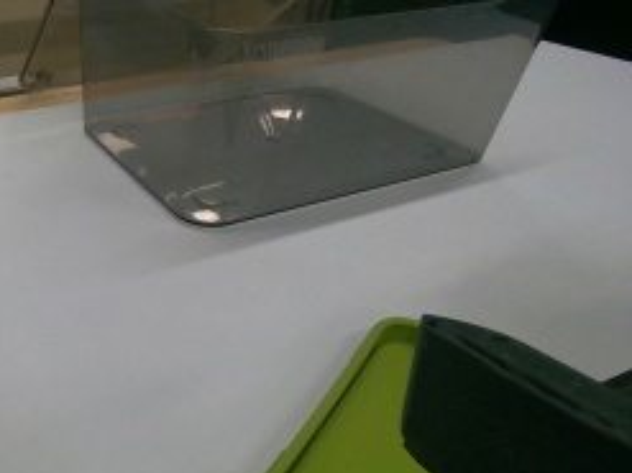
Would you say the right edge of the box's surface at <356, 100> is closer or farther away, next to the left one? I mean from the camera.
Farther away

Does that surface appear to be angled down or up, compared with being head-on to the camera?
Down

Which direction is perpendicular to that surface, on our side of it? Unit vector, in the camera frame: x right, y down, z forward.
x=0.63, y=0.53, z=-0.57

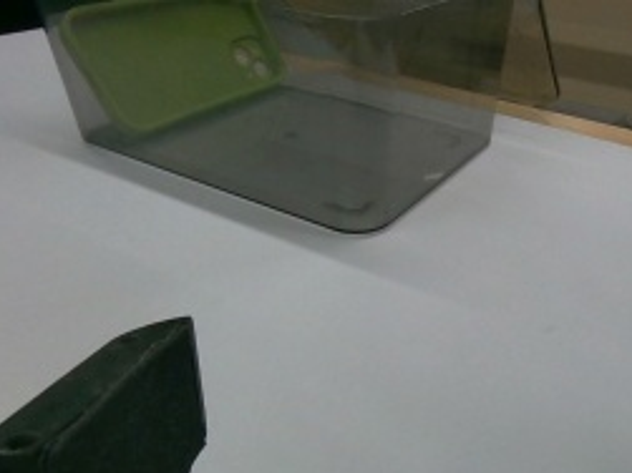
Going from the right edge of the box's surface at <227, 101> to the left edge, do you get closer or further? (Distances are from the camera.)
Further

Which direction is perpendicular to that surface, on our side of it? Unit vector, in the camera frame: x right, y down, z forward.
x=-0.61, y=0.45, z=-0.65

